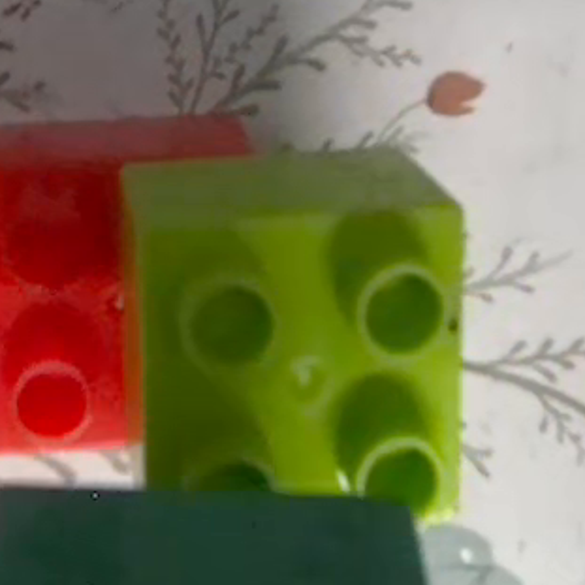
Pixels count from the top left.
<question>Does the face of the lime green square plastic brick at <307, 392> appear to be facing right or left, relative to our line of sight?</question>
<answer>Right</answer>
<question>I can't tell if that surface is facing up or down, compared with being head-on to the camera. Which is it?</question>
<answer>Down</answer>
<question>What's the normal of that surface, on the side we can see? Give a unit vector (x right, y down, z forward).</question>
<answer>x=0.18, y=0.33, z=-0.93</answer>
